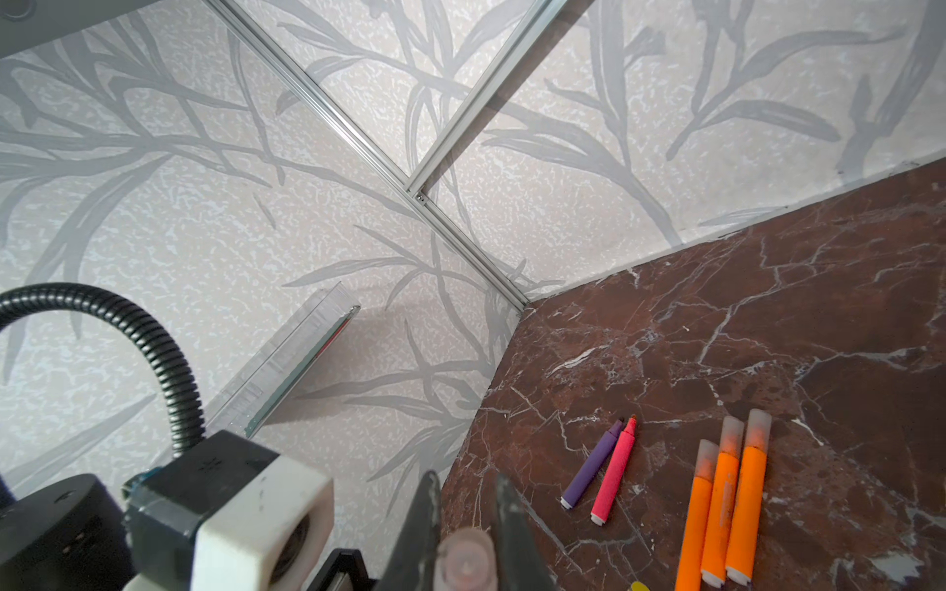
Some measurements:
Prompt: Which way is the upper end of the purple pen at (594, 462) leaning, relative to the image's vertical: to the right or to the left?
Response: Right.

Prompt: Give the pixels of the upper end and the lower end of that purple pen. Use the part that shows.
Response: (623, 418) and (564, 507)

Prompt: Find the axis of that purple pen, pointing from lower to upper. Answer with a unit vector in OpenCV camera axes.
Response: [0.62, -0.77, 0.14]

